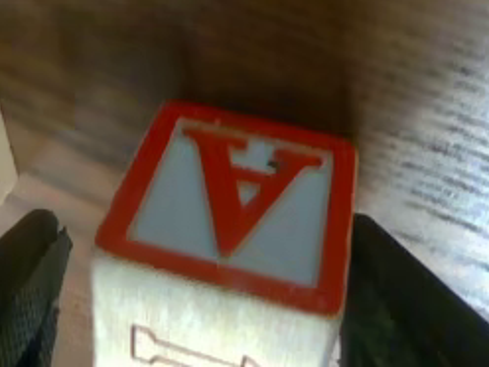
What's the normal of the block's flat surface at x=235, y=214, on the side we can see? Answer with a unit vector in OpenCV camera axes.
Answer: x=0.08, y=-0.61, z=-0.79
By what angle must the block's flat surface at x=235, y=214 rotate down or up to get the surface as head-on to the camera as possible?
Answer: Turn it down by 35 deg
